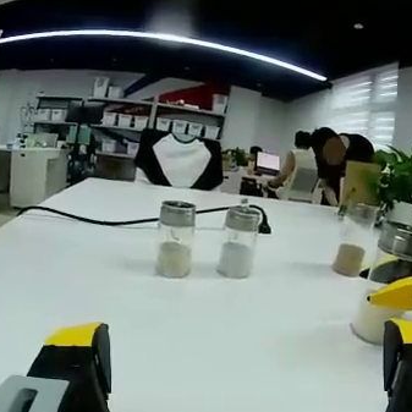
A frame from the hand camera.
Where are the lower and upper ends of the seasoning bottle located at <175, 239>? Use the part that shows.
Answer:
<172, 277> and <178, 201>
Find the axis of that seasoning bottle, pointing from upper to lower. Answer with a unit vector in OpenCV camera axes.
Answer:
(-0.12, 0.98, 0.18)
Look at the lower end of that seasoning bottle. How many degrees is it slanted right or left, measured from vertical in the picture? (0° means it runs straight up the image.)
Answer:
left by 4°
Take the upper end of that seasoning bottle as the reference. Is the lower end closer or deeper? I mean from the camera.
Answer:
deeper
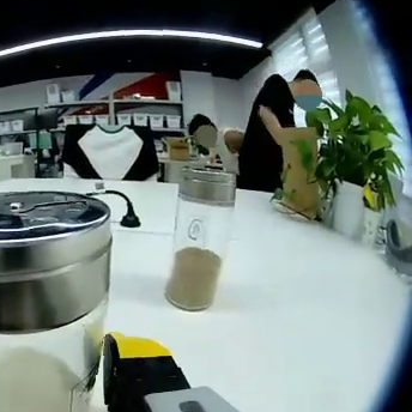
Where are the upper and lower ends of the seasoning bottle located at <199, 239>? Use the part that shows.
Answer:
<206, 168> and <183, 309>
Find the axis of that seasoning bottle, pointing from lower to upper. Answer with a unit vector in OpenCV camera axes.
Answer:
(0.12, -0.98, -0.18)
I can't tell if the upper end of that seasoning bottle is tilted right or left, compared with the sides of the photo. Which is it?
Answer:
right
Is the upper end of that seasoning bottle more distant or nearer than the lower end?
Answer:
nearer
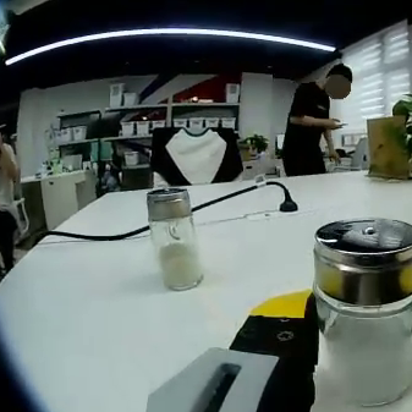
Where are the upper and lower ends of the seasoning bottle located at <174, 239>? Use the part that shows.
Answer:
<167, 188> and <185, 288>
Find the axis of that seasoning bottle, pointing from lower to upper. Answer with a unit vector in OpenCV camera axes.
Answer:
(-0.09, -0.98, -0.19)
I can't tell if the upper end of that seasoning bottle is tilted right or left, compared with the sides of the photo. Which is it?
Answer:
left
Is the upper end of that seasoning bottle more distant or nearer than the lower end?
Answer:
nearer
